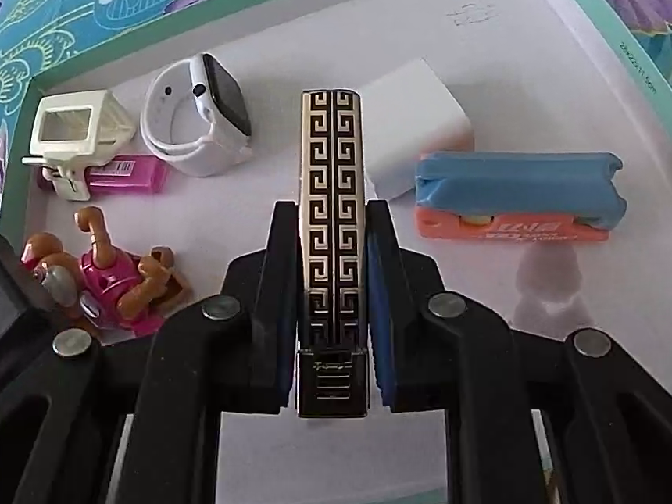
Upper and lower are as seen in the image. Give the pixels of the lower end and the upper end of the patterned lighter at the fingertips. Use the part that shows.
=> [332, 417] and [333, 90]
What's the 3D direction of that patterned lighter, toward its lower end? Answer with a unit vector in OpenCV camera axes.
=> x=0.00, y=1.00, z=-0.05
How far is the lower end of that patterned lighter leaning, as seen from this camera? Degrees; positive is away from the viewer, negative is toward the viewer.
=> -3
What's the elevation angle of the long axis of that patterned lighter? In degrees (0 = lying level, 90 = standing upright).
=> 13 deg
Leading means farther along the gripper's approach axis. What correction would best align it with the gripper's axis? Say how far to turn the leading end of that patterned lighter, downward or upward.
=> turn it 53 deg down
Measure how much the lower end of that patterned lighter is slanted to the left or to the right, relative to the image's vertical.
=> 0 deg
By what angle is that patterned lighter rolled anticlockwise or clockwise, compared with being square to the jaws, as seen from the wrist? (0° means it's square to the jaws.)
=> 0 deg
